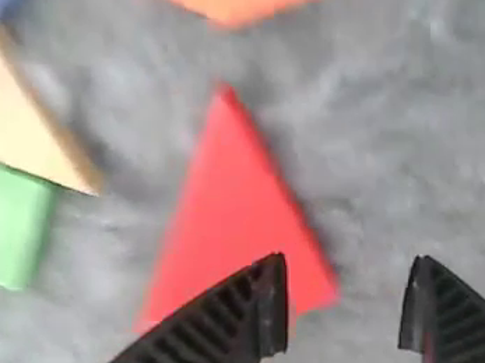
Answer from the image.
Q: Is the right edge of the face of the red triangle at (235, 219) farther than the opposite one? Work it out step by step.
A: Normal (right, down, forward): (-0.15, 0.41, -0.90)
Result: no
